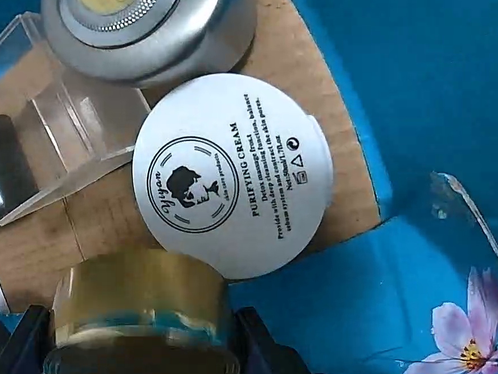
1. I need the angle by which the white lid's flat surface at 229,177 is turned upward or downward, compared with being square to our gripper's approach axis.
2 deg down
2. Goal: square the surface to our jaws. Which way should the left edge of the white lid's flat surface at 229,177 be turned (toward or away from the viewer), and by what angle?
turn it 30 deg toward the viewer
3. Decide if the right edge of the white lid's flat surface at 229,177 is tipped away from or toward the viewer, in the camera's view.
toward
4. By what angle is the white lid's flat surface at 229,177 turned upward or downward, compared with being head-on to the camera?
8 deg down
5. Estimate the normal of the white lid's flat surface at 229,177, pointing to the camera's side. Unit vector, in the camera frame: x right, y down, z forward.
(-0.22, 0.15, -0.96)
